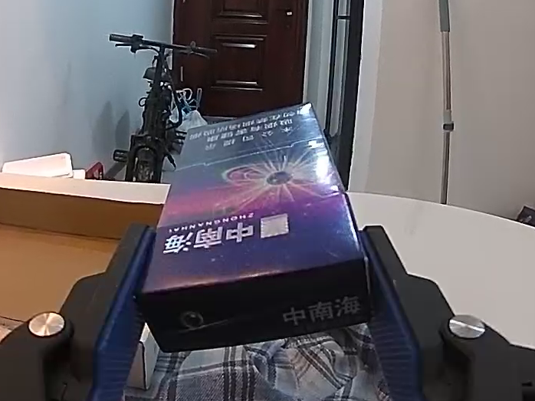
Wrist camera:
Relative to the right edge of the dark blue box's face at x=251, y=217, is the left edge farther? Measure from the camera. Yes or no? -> Yes.
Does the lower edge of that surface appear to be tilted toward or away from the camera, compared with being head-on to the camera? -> Toward the camera.
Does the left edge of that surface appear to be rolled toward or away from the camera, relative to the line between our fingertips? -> Away from the camera.
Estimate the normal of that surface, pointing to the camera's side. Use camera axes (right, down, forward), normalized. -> (-0.19, -0.81, -0.55)
